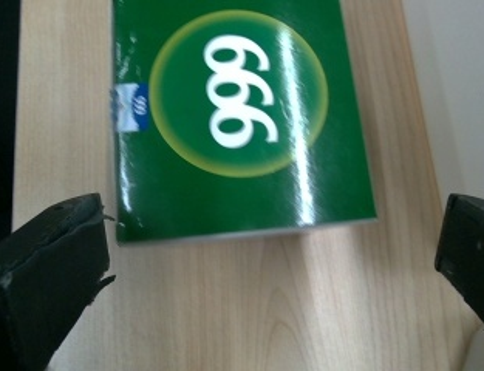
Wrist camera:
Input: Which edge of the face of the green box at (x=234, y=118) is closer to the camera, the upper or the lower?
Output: lower
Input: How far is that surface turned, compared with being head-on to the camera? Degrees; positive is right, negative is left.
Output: 1
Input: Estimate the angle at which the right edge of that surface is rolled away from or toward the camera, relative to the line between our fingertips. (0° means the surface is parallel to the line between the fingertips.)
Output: away by 2°
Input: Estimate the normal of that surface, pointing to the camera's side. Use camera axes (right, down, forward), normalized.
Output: (0.04, -0.16, -0.99)
